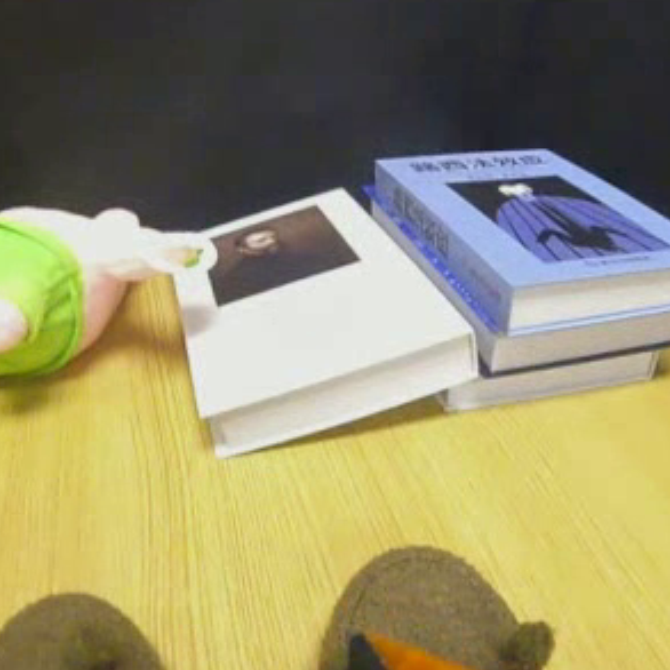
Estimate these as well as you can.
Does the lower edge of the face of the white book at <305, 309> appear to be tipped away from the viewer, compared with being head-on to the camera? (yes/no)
no
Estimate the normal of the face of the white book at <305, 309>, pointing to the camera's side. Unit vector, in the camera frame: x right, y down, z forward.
(-0.23, -0.80, -0.56)
